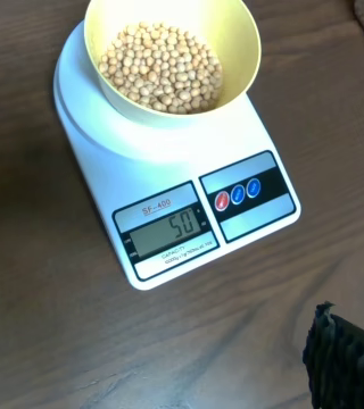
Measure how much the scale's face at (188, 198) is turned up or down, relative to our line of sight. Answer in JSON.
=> {"direction": "up", "degrees": 11}
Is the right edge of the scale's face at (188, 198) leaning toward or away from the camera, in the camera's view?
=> away
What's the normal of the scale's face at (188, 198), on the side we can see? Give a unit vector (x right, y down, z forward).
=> x=0.28, y=-0.16, z=-0.95
